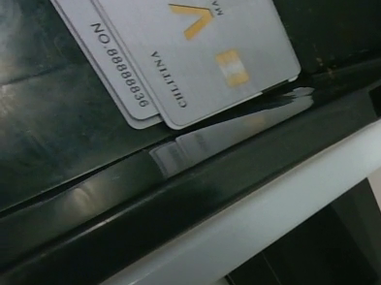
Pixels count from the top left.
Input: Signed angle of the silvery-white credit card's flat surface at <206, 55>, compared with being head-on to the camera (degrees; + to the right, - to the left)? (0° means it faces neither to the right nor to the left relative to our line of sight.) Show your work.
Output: Normal (right, down, forward): (0.28, -0.03, -0.96)
Result: 19
